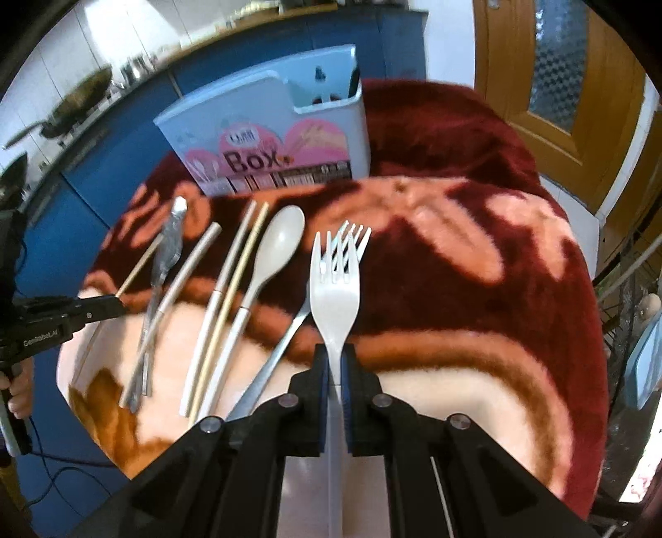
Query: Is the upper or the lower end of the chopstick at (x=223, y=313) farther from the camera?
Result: upper
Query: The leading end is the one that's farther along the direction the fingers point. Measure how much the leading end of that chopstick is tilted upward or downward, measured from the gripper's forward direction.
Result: 50 deg up
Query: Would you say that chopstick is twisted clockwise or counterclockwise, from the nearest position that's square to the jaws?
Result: CW
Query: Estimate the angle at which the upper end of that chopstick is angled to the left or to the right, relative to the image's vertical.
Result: 19 deg right
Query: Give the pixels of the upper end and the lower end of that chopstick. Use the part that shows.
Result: (x=268, y=203) and (x=192, y=427)
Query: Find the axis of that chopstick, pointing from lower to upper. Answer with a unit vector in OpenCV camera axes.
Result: [0.20, -0.85, 0.48]
